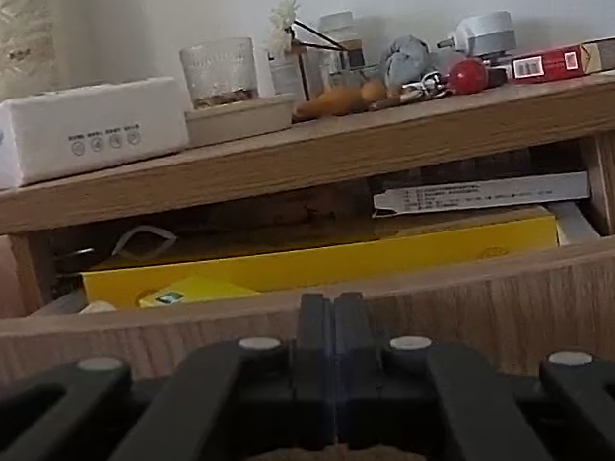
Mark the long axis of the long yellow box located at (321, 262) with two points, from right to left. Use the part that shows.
(558, 231) and (83, 283)
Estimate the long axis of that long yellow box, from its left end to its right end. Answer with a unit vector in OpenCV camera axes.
(0.98, -0.11, -0.14)
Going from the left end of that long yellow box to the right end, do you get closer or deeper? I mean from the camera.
Closer
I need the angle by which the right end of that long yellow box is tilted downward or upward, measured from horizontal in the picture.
Up by 6°
